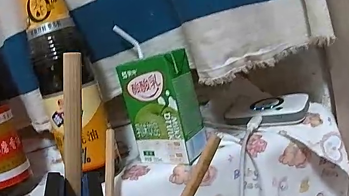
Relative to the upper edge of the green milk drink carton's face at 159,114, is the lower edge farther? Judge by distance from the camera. yes
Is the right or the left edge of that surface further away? left
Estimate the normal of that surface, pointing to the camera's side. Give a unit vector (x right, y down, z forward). [-0.53, 0.27, -0.80]
